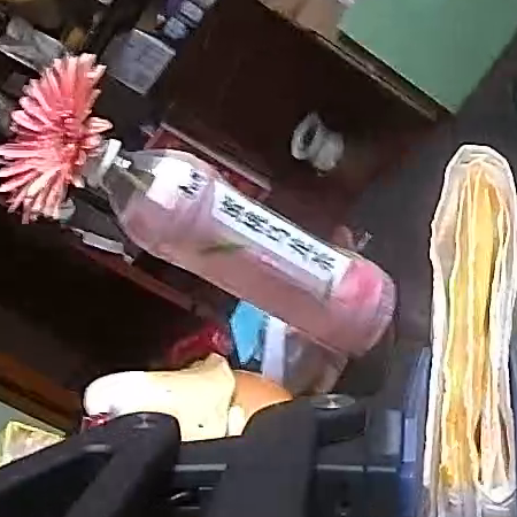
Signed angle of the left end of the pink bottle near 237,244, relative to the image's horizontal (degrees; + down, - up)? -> -29
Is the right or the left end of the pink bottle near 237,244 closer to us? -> left
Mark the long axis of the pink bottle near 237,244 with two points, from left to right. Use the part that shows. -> 90,159 and 388,326
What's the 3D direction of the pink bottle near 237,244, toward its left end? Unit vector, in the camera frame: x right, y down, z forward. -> [-0.84, -0.46, -0.28]
